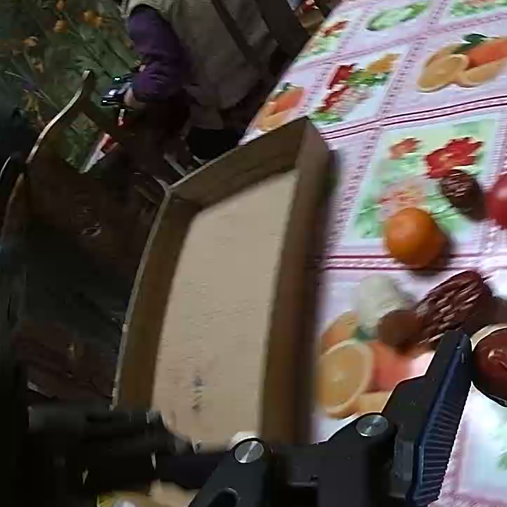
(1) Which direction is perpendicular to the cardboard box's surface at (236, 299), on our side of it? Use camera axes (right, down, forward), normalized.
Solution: [-0.69, -0.49, -0.53]
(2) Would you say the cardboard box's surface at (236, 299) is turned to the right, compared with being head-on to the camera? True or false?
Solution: False.
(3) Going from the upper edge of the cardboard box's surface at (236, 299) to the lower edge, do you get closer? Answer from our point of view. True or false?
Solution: True.
